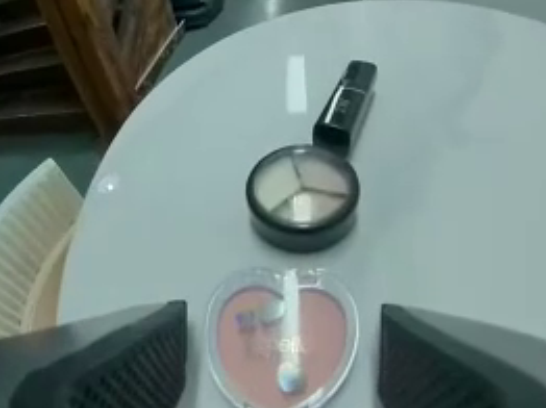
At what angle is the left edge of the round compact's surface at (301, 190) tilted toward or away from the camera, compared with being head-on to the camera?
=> away by 2°
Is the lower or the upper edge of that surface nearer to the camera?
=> lower
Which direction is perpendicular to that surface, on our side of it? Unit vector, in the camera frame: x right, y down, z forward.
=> [-0.10, -0.55, -0.83]
